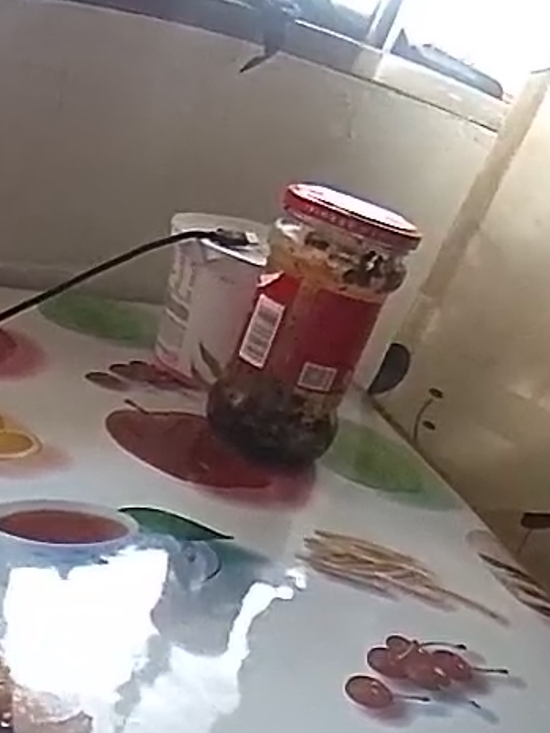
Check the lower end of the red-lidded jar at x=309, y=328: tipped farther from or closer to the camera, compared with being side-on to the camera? Farther from the camera.
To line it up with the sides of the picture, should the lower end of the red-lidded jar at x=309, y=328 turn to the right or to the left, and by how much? Turn it to the right by 24 degrees.
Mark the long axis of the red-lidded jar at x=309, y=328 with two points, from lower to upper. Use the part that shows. x=251, y=459 and x=369, y=200
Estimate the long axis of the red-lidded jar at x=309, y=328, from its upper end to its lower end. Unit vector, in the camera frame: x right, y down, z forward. [-0.37, 0.89, 0.28]
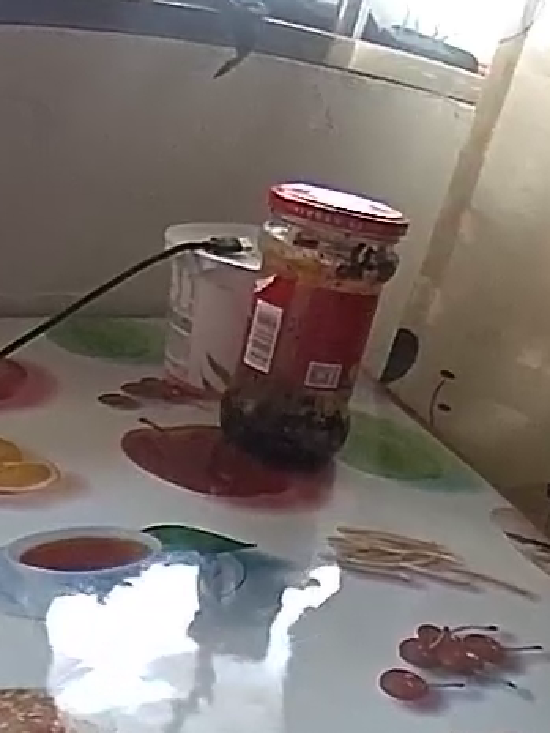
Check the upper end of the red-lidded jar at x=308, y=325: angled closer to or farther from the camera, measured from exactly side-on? Closer to the camera.
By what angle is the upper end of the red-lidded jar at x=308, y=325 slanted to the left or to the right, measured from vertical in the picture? To the right by 13 degrees.
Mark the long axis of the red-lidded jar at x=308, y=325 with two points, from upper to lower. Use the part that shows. x=340, y=189 and x=278, y=462
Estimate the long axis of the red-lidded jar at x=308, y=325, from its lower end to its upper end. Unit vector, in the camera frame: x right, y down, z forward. [0.19, -0.93, -0.30]
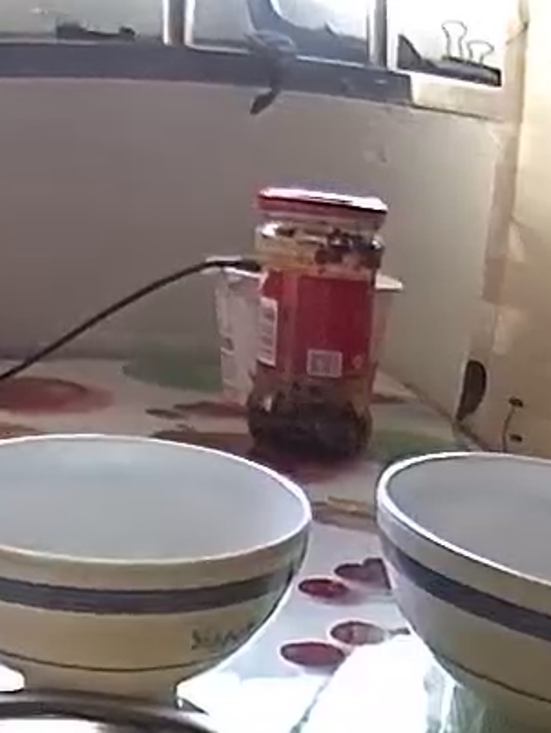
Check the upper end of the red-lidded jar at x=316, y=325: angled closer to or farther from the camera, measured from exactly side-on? Closer to the camera.
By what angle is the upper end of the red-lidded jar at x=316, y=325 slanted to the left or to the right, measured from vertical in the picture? To the right by 2 degrees.
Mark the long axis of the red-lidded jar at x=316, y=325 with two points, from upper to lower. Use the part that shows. x=319, y=189 and x=310, y=462
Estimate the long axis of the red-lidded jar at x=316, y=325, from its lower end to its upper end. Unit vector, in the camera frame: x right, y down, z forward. [0.06, -0.98, -0.19]
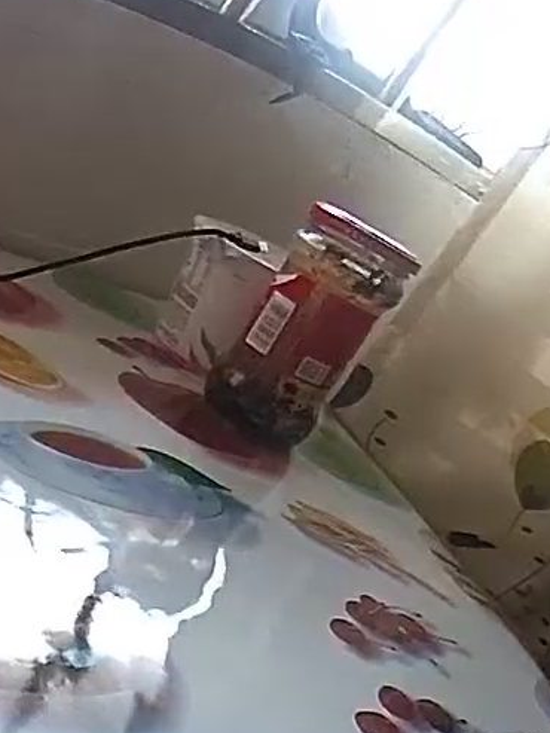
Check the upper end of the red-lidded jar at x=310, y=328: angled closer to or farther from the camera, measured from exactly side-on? Closer to the camera.
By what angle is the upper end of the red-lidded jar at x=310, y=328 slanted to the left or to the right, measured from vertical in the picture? To the right by 33 degrees.
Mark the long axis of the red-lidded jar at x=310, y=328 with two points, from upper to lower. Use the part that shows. x=376, y=229 and x=246, y=430
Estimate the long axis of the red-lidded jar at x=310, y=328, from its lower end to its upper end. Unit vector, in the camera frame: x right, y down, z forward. [0.51, -0.84, -0.20]
